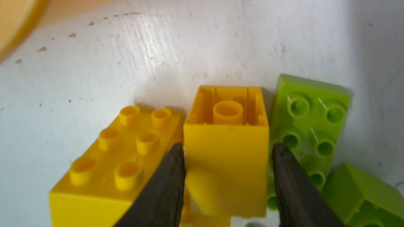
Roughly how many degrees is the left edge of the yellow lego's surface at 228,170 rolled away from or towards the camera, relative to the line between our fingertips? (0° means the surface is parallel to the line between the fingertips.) away by 3 deg
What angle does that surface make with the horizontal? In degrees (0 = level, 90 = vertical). 3 deg
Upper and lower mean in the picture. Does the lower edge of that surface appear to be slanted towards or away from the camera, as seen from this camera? away
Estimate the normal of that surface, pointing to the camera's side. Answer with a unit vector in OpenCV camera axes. x=-0.14, y=0.48, z=-0.87
